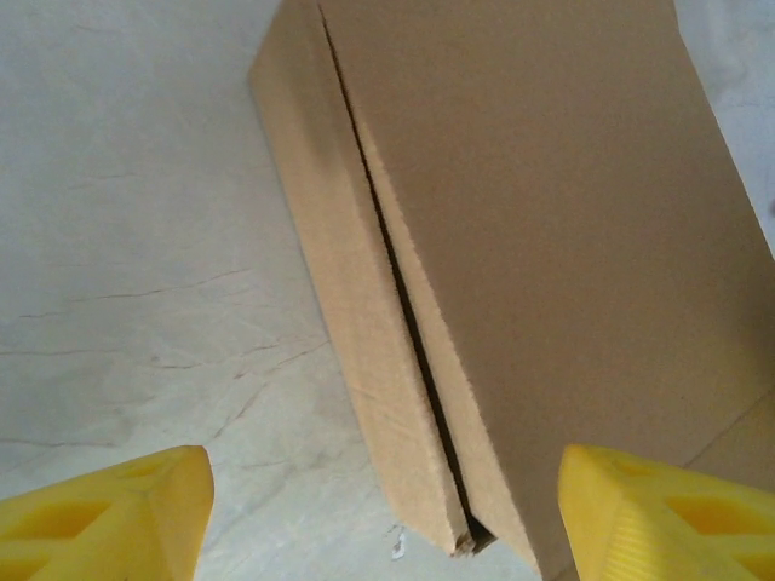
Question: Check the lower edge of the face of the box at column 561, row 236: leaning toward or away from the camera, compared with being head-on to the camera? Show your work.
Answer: Normal (right, down, forward): [0.42, -0.17, -0.89]
Result: Toward the camera.

